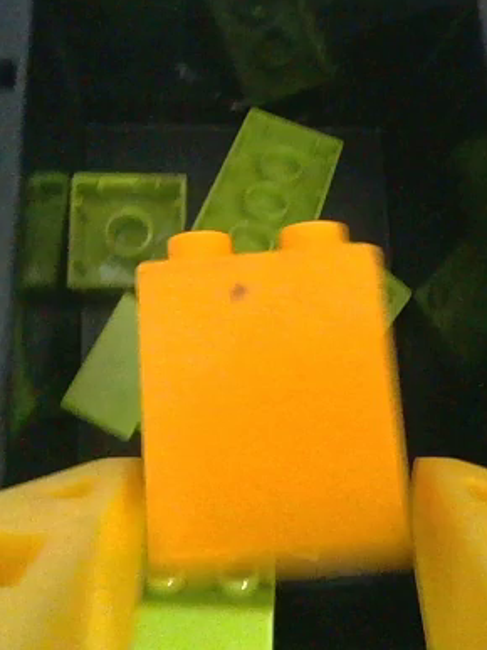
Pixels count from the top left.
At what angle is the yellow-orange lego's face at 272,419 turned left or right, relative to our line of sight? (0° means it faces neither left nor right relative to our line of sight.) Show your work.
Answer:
Normal (right, down, forward): x=-0.05, y=-0.06, z=-1.00
Result: 1 degree left
